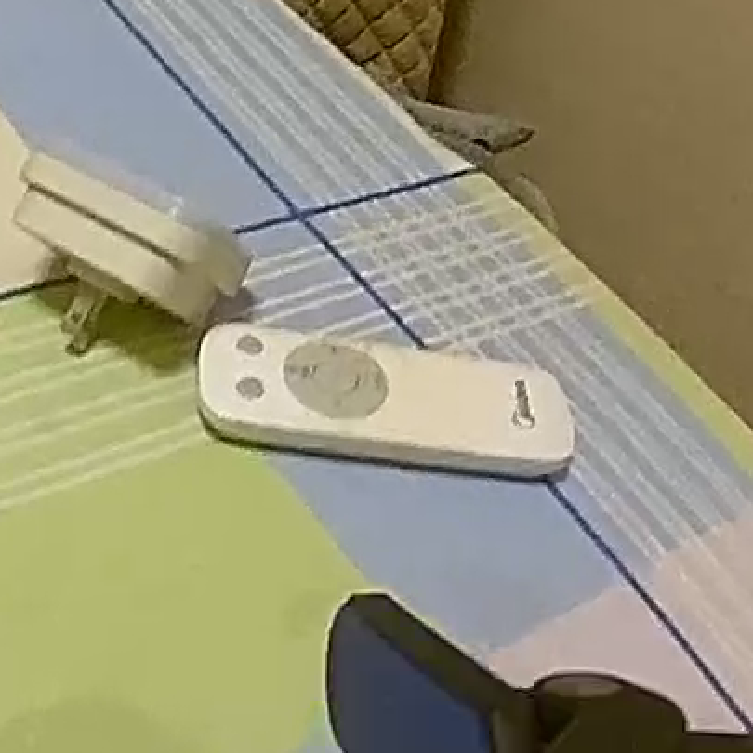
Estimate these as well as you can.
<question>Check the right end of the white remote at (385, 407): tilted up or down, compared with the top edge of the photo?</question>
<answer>down</answer>
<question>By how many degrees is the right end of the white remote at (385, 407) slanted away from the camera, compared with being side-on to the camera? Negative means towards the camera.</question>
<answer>14</answer>
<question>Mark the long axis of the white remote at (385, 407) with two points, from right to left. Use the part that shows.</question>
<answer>(578, 435) and (192, 378)</answer>
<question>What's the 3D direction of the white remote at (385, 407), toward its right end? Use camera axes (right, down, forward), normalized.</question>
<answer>x=0.96, y=0.15, z=0.23</answer>
